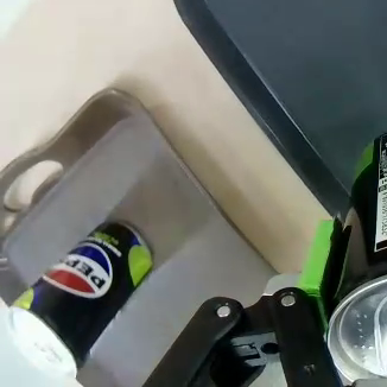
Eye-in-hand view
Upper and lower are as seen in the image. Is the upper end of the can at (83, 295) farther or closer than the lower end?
farther
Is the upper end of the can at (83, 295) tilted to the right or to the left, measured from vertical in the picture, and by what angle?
35 degrees to the right
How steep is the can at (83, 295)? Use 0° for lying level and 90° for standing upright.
86 degrees
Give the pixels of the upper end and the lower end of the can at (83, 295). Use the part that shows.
(133, 228) and (38, 363)
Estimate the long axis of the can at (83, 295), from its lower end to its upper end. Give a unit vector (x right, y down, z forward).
(0.33, -0.47, 0.82)
